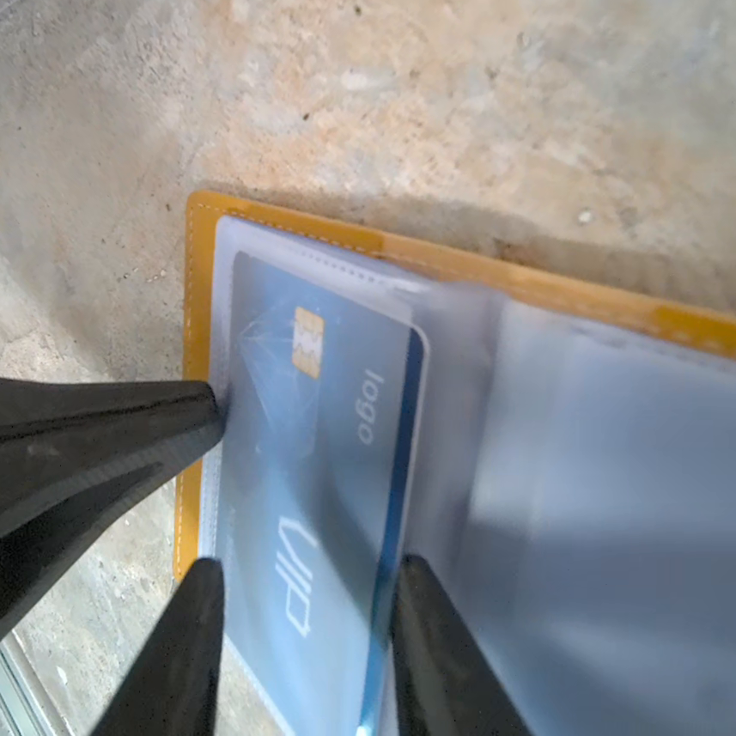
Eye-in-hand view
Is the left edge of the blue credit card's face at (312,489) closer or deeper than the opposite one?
deeper
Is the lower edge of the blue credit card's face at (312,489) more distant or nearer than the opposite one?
more distant
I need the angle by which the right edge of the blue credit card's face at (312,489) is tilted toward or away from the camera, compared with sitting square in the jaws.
toward the camera by 46 degrees
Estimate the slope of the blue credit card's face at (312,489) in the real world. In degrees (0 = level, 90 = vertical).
6 degrees
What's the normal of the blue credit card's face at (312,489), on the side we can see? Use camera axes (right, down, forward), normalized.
(-0.62, 0.18, -0.76)
